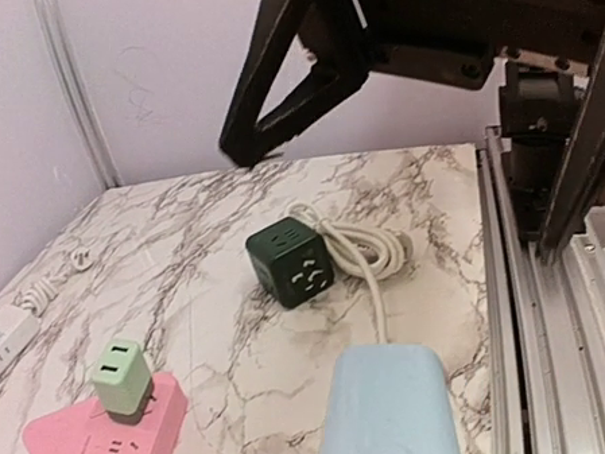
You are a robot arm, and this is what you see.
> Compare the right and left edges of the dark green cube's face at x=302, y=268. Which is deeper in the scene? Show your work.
Normal (right, down, forward): (0.45, 0.29, -0.84)
Result: The right edge
